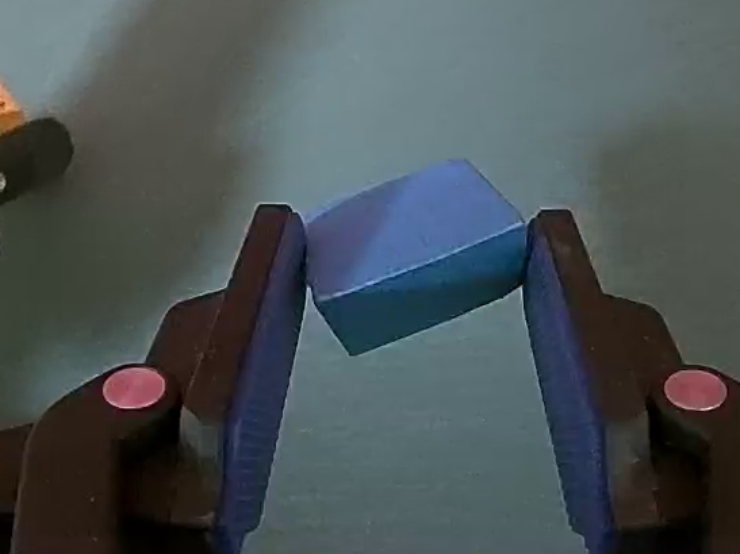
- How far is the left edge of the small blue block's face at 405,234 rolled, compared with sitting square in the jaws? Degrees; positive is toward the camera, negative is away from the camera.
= -14
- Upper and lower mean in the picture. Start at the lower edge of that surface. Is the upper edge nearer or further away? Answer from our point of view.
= further away
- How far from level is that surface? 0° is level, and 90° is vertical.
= 22 degrees
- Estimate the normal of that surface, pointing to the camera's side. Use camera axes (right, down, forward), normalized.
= (-0.26, -0.77, -0.59)
